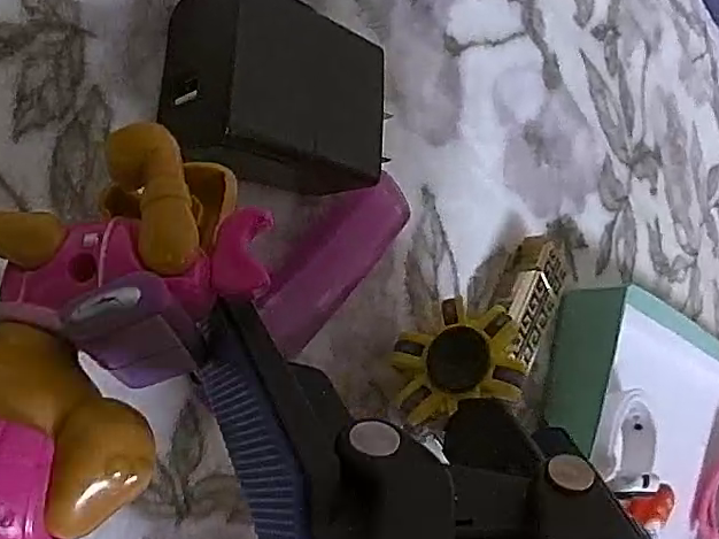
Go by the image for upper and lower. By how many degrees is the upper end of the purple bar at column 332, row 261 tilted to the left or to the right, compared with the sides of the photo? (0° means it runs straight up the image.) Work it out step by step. Ends: upper column 395, row 181; lower column 265, row 338
Result: to the right by 39 degrees
